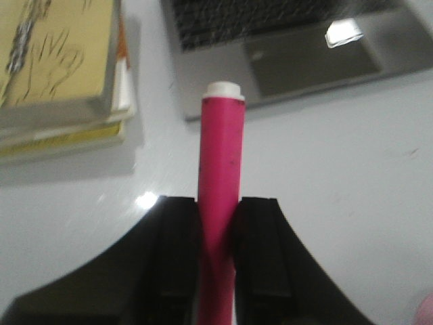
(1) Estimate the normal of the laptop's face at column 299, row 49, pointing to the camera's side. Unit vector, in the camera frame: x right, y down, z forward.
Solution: (-0.02, -0.48, -0.88)
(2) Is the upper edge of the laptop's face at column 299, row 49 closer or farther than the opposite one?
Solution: Farther
